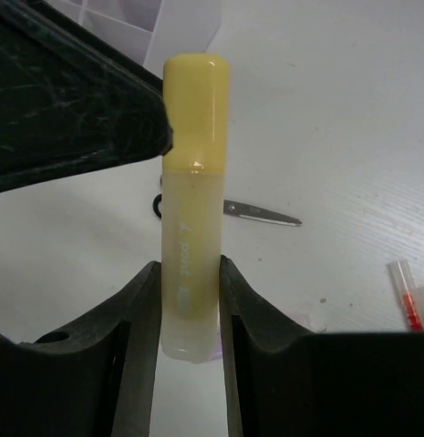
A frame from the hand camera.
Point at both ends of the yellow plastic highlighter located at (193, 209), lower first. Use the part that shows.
(188, 362) and (199, 53)
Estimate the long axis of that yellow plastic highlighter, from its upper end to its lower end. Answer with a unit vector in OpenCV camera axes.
x=-0.05, y=0.98, z=0.20
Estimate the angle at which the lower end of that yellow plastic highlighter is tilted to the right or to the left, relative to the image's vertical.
2° left
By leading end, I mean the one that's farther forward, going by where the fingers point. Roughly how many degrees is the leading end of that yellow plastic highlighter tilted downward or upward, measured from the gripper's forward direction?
52° up
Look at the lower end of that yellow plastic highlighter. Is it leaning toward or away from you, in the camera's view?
away
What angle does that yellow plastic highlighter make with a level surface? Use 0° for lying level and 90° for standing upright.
23°
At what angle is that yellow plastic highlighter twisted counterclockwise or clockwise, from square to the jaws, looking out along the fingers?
4° CW
